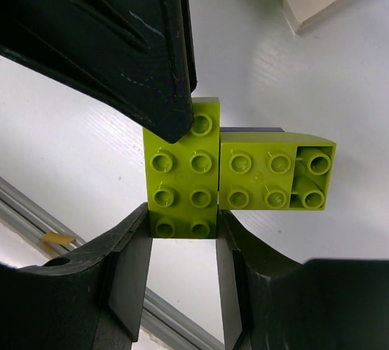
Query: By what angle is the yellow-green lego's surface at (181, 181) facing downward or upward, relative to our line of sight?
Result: 21 degrees downward
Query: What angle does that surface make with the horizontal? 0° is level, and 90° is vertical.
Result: 14 degrees
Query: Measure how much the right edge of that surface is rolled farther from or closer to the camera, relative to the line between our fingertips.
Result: 1 degree closer to the camera
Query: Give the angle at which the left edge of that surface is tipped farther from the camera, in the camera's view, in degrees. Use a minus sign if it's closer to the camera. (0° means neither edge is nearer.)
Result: 4
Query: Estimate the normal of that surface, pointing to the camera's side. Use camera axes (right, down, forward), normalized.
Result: (-0.02, 0.34, -0.94)
